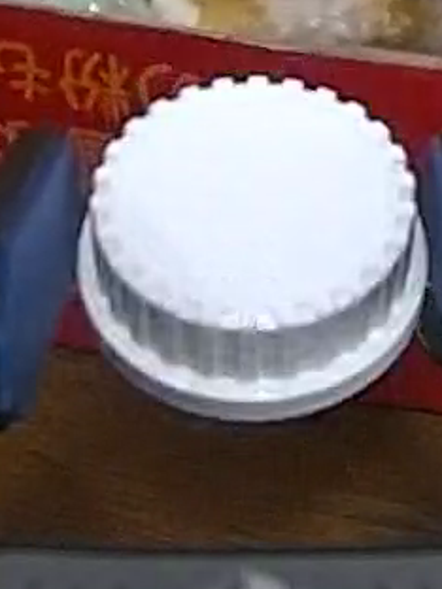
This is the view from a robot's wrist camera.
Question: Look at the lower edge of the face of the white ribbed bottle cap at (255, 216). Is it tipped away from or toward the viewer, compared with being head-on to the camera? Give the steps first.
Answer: Normal (right, down, forward): (0.00, -0.61, -0.79)
Result: toward

